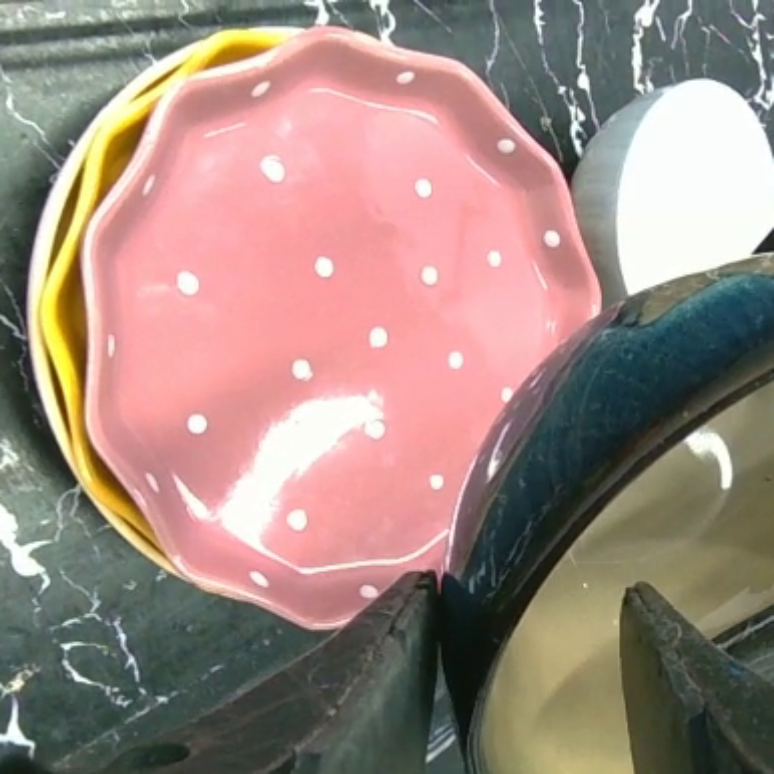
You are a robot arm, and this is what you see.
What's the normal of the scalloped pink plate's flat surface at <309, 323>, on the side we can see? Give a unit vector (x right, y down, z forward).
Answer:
[0.51, 0.07, -0.86]
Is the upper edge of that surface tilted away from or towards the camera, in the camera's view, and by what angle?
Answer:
0 degrees
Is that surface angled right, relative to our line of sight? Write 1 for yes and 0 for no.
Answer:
1
